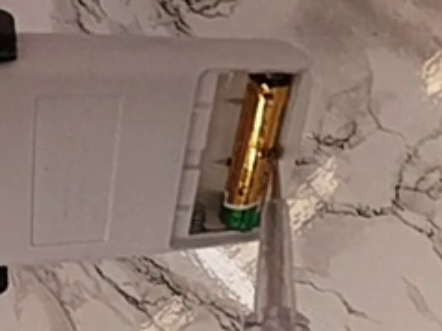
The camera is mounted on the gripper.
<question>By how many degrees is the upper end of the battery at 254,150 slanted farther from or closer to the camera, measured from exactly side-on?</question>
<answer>25 deg closer to the camera.</answer>
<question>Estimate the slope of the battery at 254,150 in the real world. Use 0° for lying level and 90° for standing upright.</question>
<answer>13 deg.</answer>
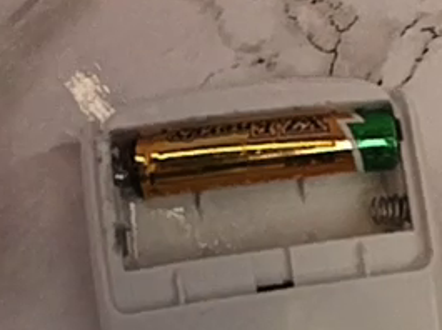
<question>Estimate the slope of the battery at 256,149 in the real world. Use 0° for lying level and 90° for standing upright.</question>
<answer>1 deg.</answer>
